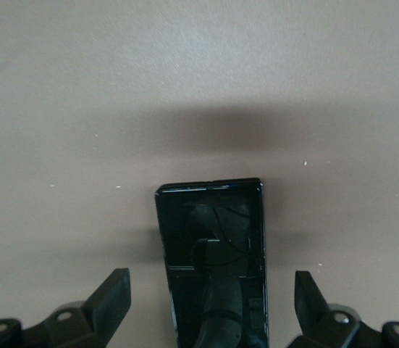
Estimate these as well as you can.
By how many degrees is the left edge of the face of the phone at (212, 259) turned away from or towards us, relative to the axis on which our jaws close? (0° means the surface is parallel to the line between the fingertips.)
2° away
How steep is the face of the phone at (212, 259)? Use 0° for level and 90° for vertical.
3°
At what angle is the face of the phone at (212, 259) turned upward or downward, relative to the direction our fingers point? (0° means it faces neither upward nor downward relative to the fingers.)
8° down
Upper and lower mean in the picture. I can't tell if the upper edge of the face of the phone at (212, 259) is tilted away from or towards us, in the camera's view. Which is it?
towards
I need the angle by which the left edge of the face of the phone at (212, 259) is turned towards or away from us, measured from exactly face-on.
6° away
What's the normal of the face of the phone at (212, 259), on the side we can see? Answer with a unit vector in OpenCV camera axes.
[-0.14, 0.24, -0.96]
